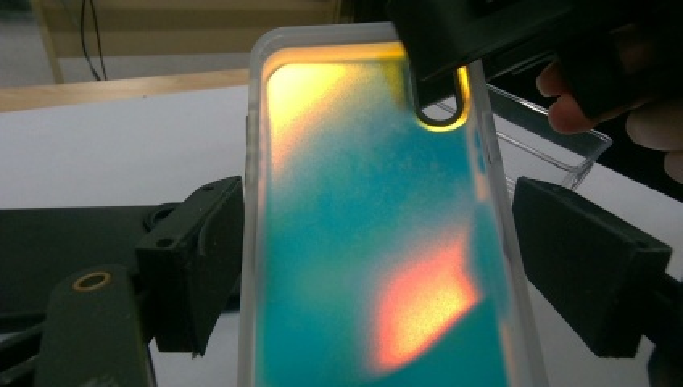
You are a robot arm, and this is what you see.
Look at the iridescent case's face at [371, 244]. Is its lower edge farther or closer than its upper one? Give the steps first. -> Normal (right, down, forward): [-0.03, -0.34, -0.94]
Result: Closer.
